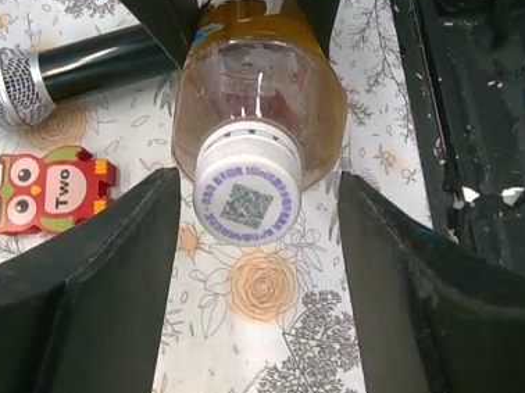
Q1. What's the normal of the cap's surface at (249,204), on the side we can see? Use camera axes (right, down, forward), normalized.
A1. (-0.03, 0.55, -0.83)

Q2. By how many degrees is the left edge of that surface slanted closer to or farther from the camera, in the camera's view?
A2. 3 deg farther

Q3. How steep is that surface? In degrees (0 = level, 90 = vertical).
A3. 43 deg

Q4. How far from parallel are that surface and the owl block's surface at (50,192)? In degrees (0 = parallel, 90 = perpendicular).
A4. 42 deg

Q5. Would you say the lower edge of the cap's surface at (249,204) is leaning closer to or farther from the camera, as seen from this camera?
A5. Farther

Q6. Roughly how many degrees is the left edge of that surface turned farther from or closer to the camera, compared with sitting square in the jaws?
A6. 1 deg farther

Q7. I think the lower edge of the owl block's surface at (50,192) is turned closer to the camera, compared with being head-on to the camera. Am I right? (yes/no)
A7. Yes

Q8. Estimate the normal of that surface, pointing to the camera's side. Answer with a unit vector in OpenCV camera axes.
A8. (-0.02, -0.15, -0.99)

